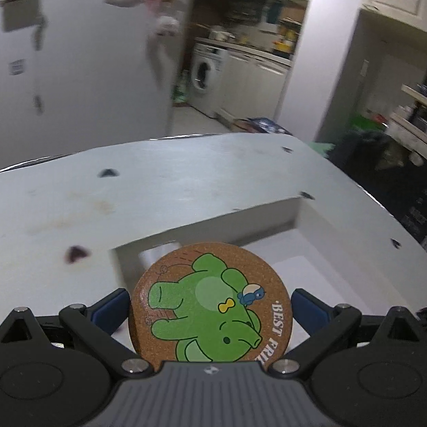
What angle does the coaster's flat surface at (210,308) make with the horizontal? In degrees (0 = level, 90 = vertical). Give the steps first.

Normal (right, down, forward): [0.05, -0.63, -0.78]
Up: [0.18, -0.75, -0.63]
Result: 14°.

